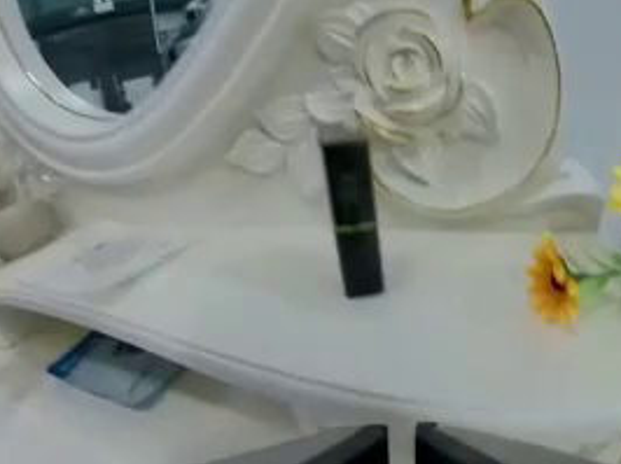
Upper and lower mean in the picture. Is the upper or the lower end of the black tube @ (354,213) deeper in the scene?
The lower end.
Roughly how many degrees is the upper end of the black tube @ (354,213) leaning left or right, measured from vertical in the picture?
Left by 7°.
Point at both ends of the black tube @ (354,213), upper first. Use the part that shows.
(344,127) and (365,296)
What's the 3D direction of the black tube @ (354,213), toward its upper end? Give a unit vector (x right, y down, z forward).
(-0.17, -0.91, -0.38)
